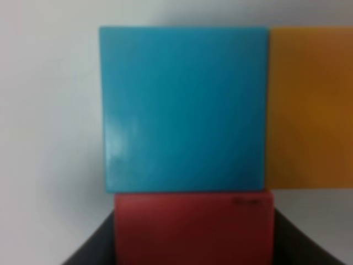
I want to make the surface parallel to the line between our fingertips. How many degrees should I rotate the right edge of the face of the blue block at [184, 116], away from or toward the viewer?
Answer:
Turn it 2 degrees toward the viewer
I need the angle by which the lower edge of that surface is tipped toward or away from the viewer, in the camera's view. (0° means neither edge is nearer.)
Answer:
8 degrees away
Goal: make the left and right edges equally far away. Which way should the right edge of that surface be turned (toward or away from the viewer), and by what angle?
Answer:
Turn it 4 degrees toward the viewer
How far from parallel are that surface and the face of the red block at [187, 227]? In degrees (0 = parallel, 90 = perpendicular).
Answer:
3 degrees
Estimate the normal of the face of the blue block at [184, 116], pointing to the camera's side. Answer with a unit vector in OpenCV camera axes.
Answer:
x=0.05, y=0.18, z=-0.98
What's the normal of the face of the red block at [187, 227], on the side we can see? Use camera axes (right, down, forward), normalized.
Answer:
x=0.00, y=0.16, z=-0.99
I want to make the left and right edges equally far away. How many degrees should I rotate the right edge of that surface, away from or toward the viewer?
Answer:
Turn it 2 degrees toward the viewer
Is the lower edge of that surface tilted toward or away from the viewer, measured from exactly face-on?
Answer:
Away
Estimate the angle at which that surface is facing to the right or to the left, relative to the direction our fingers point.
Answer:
0 degrees
